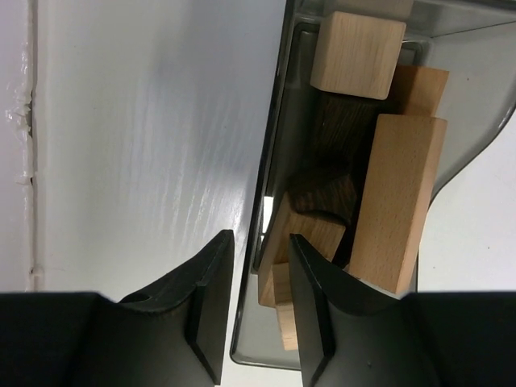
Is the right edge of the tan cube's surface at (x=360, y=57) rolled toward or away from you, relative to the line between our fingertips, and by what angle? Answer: 0 degrees
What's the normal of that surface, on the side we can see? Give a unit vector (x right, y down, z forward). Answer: [0.00, 0.35, -0.94]
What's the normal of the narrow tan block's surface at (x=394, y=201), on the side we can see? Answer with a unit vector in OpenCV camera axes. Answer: [-0.79, 0.02, -0.61]
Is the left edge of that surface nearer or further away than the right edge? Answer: Further away
